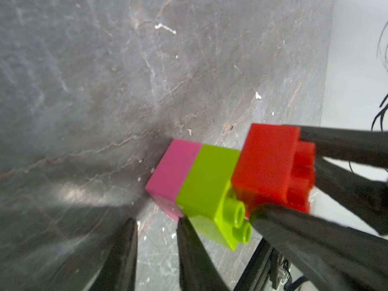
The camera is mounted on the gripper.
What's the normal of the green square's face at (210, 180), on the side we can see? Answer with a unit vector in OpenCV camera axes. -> (-0.35, -0.55, -0.76)
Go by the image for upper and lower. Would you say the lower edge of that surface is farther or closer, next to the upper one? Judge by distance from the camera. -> Closer
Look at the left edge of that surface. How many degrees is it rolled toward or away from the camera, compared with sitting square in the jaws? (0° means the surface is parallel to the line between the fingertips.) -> Away from the camera by 28 deg
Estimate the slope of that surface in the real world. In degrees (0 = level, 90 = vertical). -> 89 deg
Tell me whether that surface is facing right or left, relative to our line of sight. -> Left
